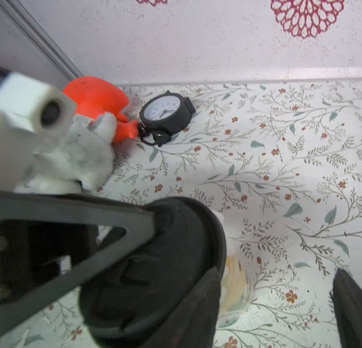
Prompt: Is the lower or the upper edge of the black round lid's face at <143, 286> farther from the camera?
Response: upper

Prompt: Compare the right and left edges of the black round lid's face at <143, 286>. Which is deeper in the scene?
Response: left

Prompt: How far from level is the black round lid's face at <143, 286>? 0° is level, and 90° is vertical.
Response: 8°

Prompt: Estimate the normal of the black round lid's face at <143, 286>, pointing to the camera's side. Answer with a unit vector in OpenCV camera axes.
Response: x=-0.44, y=-0.67, z=-0.60

